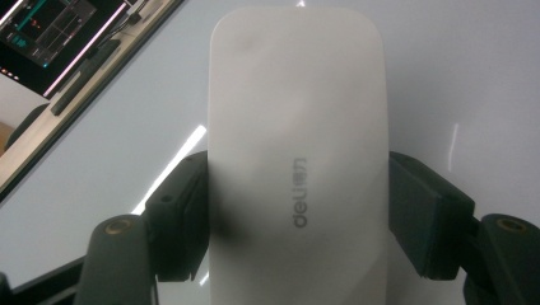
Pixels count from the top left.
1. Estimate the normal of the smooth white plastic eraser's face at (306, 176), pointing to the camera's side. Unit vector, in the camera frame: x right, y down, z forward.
x=0.00, y=-0.07, z=-1.00
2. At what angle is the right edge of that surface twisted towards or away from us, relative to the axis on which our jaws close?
0 deg
